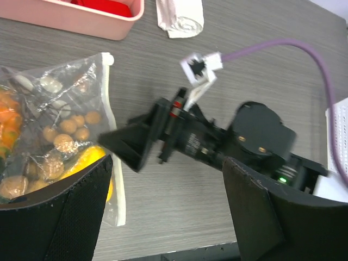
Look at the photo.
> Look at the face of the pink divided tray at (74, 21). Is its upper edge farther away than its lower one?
No.
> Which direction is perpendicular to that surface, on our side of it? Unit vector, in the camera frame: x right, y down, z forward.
(-0.02, 1.00, -0.04)
